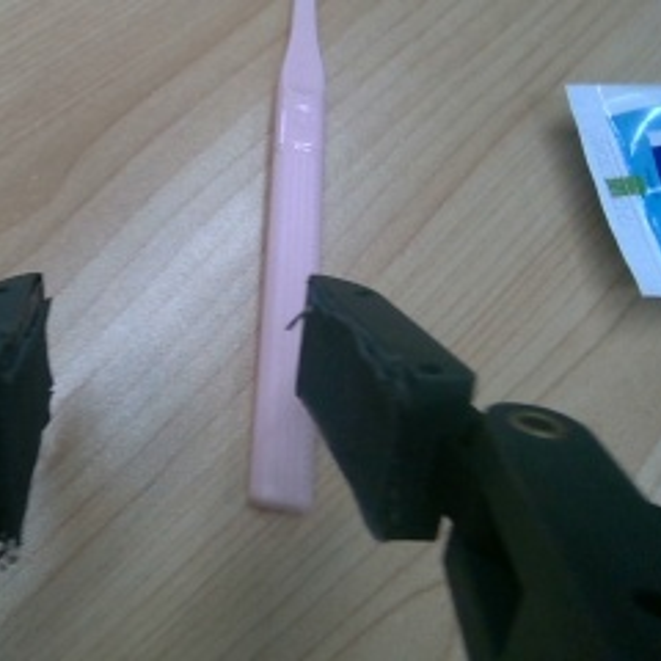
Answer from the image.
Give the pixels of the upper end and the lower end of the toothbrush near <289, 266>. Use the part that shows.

<308, 0> and <271, 509>

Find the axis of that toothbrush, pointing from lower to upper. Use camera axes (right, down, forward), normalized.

x=0.05, y=-0.94, z=0.33

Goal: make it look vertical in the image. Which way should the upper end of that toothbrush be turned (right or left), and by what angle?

turn it 4 degrees left

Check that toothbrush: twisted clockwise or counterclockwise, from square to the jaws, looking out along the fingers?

clockwise

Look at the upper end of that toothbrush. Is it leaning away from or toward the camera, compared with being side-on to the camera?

away

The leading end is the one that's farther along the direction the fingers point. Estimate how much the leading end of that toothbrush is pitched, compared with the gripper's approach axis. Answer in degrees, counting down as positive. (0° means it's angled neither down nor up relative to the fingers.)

-55

